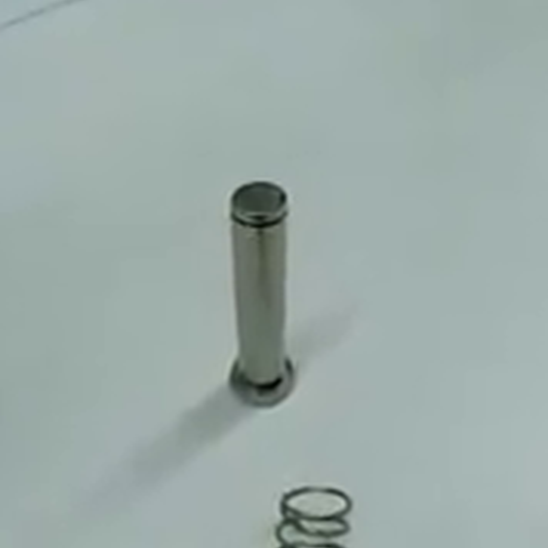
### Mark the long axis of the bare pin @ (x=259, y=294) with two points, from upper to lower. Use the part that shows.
(x=259, y=183) and (x=263, y=405)

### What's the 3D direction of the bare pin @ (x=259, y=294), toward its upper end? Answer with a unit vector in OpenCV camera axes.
[0.00, -0.72, -0.69]

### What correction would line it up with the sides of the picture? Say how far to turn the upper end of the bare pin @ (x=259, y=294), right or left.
Turn it right by 1°.

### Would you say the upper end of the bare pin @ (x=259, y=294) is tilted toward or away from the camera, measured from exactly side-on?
Toward.

